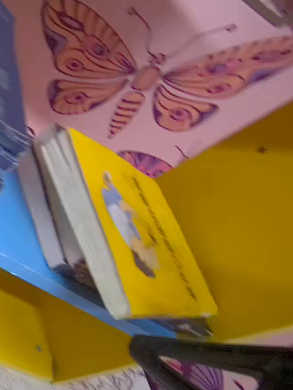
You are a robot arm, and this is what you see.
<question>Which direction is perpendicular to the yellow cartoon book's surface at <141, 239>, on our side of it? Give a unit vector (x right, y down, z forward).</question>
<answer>[0.88, -0.43, -0.22]</answer>
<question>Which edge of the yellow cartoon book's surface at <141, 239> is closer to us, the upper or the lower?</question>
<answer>Lower.</answer>
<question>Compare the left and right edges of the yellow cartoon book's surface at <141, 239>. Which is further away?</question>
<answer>Right.</answer>
